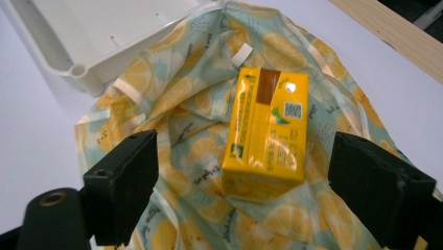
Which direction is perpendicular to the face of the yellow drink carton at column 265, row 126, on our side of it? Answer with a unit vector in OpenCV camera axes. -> [0.00, -0.40, -0.92]
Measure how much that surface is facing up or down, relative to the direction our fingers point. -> up by 42 deg
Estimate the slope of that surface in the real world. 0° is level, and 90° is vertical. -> 2 deg
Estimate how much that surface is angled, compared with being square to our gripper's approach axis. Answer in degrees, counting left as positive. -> 0
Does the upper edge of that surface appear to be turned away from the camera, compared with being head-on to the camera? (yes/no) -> yes
